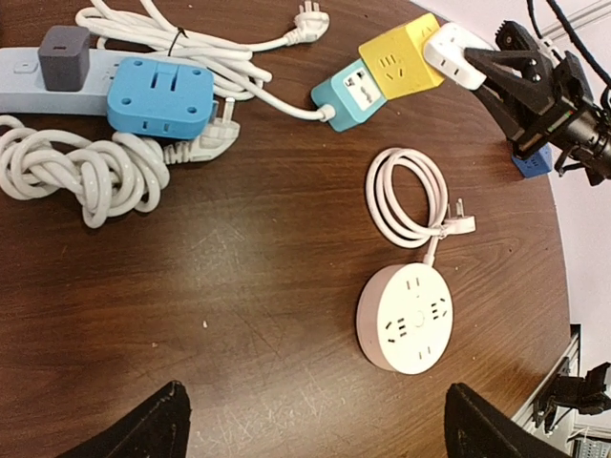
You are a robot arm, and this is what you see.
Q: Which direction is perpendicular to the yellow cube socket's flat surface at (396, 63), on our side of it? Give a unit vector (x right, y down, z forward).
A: [-0.65, 0.63, -0.42]
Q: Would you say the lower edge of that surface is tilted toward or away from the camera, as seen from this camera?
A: Away from the camera.
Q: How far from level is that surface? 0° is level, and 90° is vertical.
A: 88 degrees.
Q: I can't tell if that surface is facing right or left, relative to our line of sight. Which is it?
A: Left.
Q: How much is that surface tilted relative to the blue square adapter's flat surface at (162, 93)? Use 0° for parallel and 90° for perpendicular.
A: 79 degrees.
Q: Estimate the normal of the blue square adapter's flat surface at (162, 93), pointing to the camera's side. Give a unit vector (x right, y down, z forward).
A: [0.45, -0.38, -0.81]
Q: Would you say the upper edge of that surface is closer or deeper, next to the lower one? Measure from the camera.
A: Deeper.
